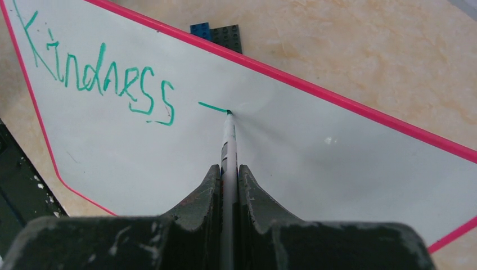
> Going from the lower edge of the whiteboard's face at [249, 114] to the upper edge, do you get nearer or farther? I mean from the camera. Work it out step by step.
Normal (right, down, forward): (-0.38, 0.52, -0.77)
Result: Nearer
